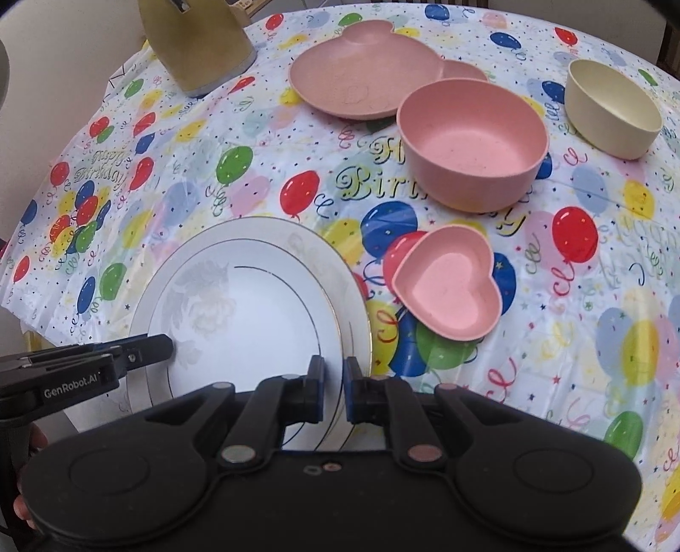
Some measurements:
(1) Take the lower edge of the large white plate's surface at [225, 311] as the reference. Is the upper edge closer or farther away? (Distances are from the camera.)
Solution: farther away
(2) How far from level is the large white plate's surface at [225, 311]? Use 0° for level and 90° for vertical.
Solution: 7°
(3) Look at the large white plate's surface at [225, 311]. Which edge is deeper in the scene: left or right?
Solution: the left edge
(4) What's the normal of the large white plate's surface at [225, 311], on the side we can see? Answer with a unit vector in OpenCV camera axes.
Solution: (-0.27, -0.25, -0.93)
